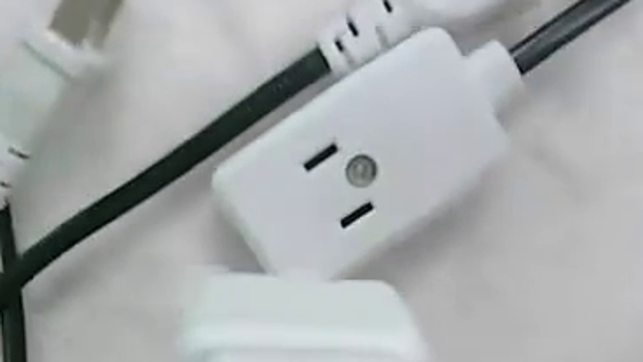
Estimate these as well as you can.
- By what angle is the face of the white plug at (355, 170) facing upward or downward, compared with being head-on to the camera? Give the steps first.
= Normal (right, down, forward): x=-0.03, y=-0.01, z=-1.00
Result: upward by 1 degree
